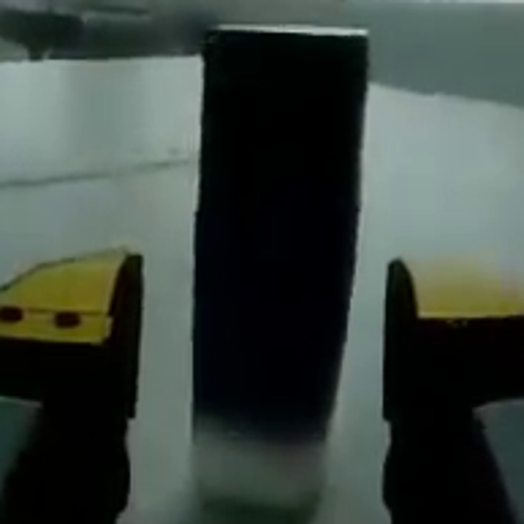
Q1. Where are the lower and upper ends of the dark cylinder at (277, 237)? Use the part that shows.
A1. (260, 442) and (288, 28)

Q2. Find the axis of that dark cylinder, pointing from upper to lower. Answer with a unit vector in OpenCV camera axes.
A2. (-0.05, 0.92, 0.39)

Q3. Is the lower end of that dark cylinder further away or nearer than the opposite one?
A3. Further away

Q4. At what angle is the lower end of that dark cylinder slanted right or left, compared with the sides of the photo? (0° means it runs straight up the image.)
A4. 4° left

